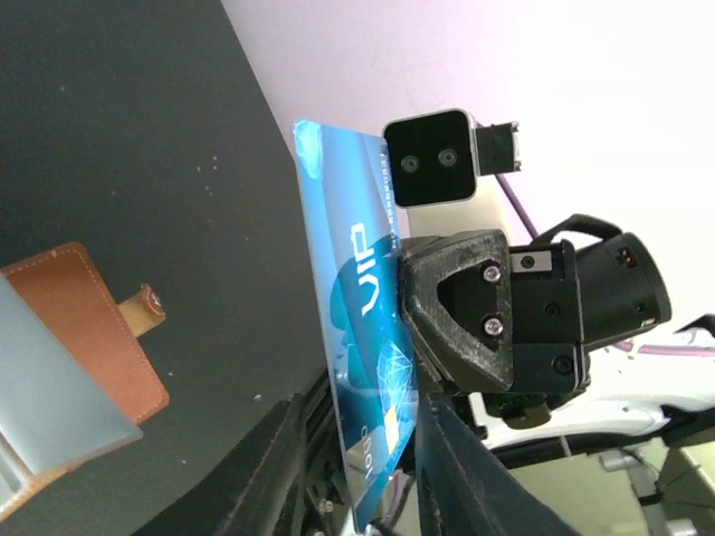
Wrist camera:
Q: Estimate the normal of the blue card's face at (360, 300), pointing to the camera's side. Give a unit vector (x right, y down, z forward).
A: x=0.90, y=-0.04, z=-0.43
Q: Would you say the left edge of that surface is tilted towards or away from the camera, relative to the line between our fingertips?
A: Towards the camera.
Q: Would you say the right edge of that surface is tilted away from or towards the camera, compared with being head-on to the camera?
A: Away from the camera.
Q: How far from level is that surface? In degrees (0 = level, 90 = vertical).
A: 19°.
